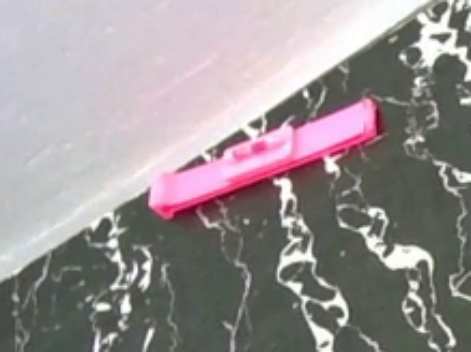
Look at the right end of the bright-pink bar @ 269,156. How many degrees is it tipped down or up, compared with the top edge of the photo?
up by 21°
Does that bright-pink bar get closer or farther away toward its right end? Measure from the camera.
closer
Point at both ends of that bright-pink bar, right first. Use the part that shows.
381,114 and 149,202
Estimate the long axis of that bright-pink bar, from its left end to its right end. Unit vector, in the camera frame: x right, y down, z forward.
[0.79, -0.35, -0.51]
